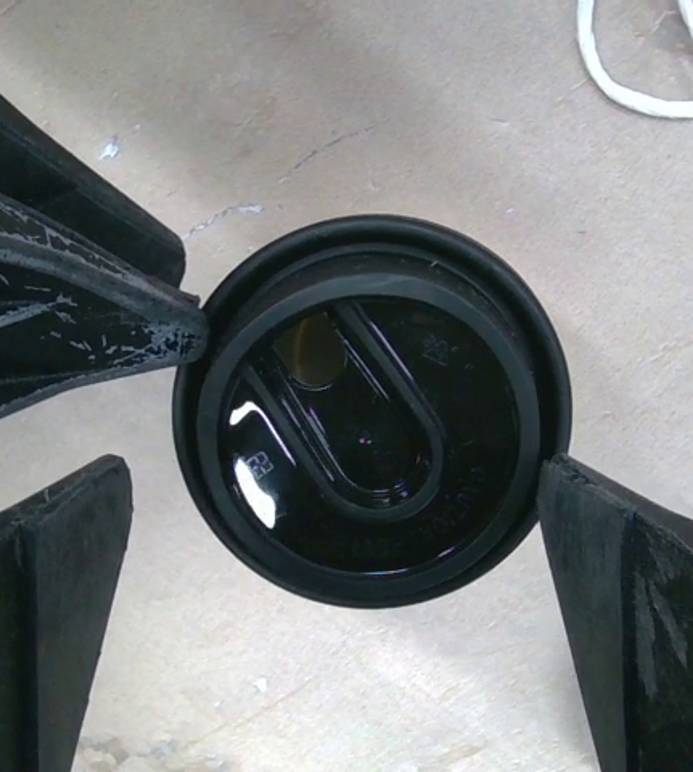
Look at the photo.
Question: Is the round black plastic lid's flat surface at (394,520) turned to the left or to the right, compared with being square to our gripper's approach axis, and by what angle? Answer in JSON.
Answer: {"direction": "left", "degrees": 4}

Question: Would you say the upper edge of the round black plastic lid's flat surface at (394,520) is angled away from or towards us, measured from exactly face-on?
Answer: Towards

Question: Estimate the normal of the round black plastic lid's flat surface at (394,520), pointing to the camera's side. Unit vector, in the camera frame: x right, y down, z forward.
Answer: x=-0.04, y=0.22, z=-0.98

